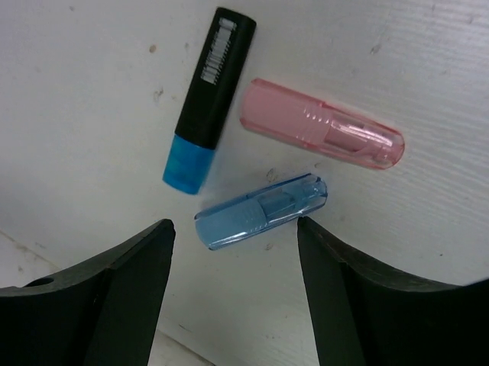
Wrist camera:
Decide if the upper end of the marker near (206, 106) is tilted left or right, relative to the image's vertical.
right
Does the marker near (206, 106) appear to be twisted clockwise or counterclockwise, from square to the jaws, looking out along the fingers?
clockwise
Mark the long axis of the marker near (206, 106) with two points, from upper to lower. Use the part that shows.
(235, 12) and (180, 190)
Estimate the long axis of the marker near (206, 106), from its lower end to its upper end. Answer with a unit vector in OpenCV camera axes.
x=0.33, y=-0.89, z=-0.31
